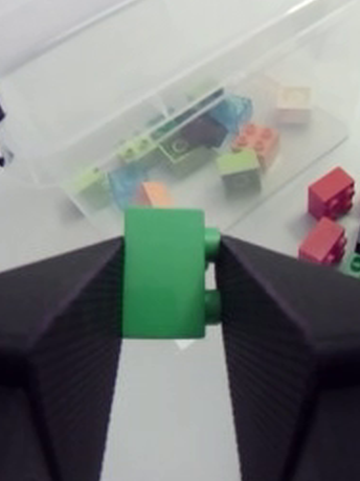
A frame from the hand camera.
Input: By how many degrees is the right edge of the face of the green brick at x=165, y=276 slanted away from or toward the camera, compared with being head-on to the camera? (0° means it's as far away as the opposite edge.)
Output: 2° away.
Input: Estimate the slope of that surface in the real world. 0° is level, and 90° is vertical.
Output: 32°.
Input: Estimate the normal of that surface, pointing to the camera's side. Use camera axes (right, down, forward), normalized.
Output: x=0.06, y=-0.07, z=-1.00
